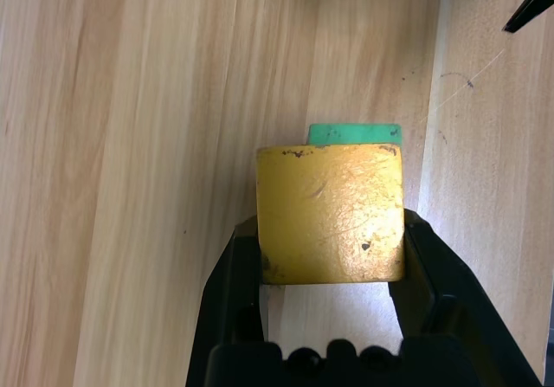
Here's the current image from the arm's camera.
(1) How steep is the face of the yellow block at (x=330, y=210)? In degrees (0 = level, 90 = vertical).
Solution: 2°
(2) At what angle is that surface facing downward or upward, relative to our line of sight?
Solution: 0°
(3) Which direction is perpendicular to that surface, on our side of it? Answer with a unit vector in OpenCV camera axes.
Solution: (-0.07, -0.05, -1.00)
